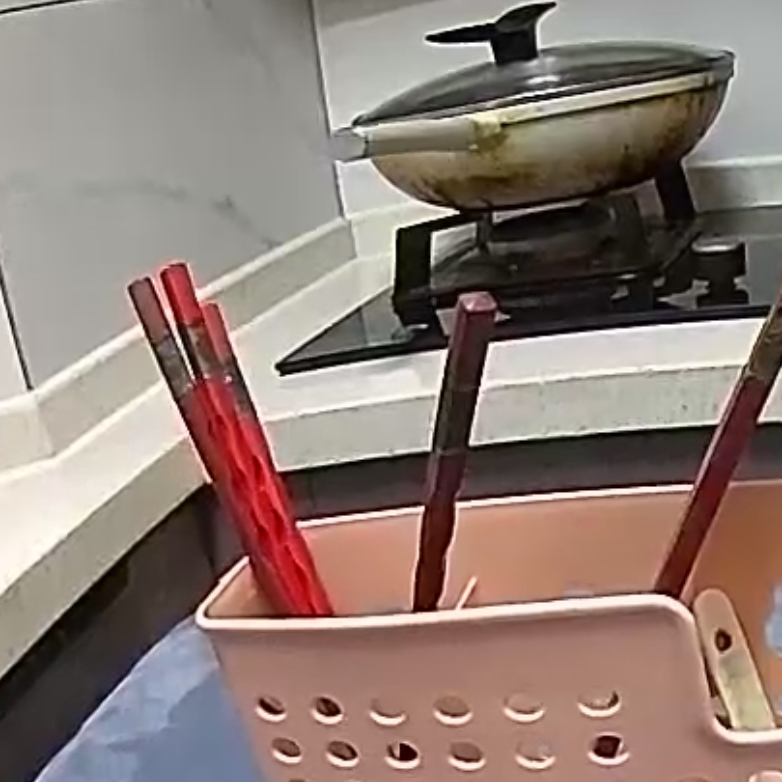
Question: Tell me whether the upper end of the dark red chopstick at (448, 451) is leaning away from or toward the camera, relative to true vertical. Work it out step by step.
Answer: Ends: upper (479, 291); lower (424, 612)
Axis, lower to upper (right, down, forward): x=0.08, y=-0.79, z=-0.61
Up: x=-0.24, y=-0.93, z=-0.27
Result: toward the camera

